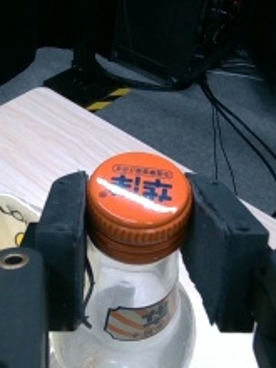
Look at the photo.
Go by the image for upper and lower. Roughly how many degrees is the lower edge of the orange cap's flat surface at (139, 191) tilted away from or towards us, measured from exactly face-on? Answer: Towards by 46 degrees.
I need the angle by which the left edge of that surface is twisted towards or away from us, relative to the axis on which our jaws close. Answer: 0 degrees.
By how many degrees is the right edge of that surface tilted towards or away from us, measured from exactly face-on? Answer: Away by 6 degrees.
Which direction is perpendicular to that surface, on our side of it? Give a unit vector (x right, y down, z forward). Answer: [0.07, -0.74, -0.67]
